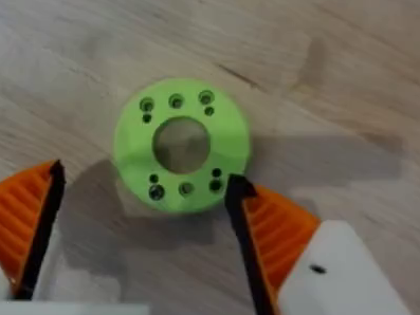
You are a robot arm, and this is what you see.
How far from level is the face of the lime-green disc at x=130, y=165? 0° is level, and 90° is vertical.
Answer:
0°
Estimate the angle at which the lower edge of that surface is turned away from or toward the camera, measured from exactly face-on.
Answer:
Toward the camera by 1°
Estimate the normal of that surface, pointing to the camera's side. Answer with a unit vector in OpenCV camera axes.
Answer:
x=0.06, y=-0.04, z=-1.00
